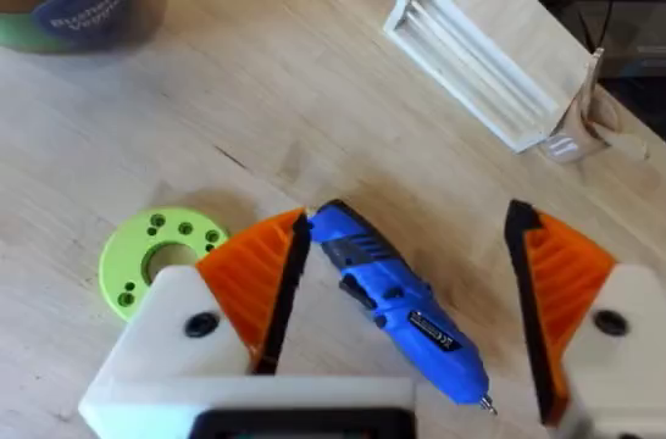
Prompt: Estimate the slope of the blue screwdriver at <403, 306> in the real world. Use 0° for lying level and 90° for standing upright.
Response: 4°

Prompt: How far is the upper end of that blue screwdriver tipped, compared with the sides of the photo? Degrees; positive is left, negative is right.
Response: 40

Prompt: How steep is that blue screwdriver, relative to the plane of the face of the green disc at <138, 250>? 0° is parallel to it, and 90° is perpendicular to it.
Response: 4°

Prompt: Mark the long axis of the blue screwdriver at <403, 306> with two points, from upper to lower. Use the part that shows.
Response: <321, 207> and <494, 415>

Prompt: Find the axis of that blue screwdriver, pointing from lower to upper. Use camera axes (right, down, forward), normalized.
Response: [-0.63, -0.77, 0.13]

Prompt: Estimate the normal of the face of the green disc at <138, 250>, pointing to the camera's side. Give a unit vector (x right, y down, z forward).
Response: [0.19, -0.23, -0.95]

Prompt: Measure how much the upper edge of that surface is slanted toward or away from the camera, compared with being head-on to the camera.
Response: 10° away

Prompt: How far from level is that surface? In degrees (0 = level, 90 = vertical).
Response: 1°

